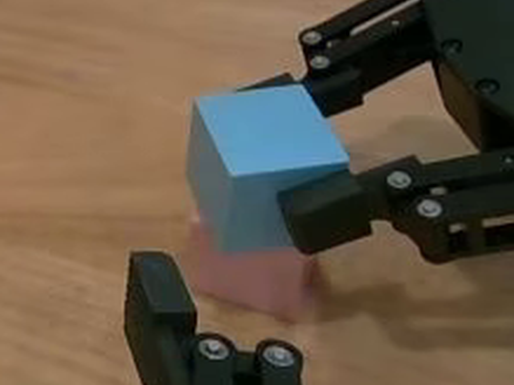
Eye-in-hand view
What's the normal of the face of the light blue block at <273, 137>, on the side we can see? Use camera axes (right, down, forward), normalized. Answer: (0.09, -0.68, -0.73)
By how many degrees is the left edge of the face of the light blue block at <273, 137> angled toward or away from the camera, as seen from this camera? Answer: Toward the camera by 8 degrees
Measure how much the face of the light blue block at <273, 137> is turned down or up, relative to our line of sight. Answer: Up by 46 degrees
